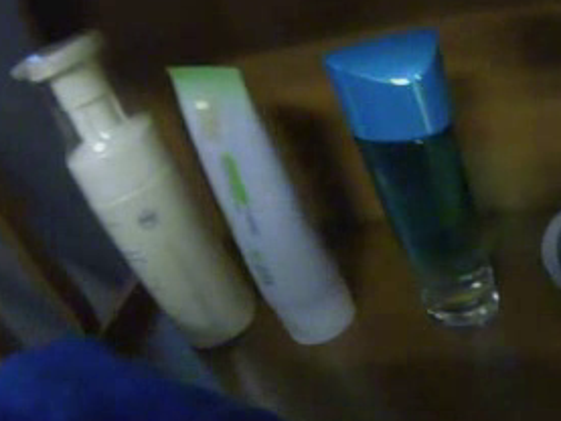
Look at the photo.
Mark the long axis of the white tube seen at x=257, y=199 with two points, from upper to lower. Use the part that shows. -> x=197, y=57 and x=331, y=338
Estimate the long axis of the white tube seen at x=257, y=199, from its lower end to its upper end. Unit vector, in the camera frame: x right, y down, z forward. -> (-0.38, -0.84, -0.40)
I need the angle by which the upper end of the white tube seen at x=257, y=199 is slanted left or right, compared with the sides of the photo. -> 25° left.
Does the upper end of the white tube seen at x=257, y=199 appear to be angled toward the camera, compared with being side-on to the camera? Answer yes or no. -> Yes.
